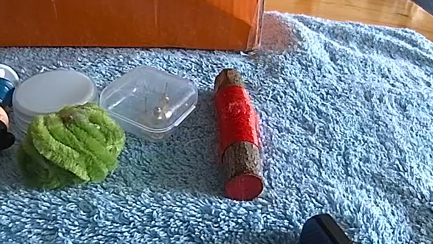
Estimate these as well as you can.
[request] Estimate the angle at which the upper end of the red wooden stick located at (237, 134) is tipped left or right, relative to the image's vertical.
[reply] 8° left.
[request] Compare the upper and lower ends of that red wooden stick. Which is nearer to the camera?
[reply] Lower.
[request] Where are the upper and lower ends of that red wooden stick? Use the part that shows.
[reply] (227, 68) and (246, 201)
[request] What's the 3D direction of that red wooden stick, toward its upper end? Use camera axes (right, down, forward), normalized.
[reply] [-0.05, -0.65, 0.76]
